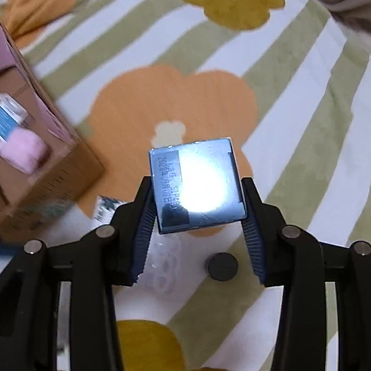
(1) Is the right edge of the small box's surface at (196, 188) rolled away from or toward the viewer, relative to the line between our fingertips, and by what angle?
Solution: 0 deg
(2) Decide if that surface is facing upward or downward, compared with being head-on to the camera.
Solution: upward
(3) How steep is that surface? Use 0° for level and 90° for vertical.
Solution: 7 deg
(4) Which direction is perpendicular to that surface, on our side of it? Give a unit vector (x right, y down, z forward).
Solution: [-0.04, -0.16, -0.99]
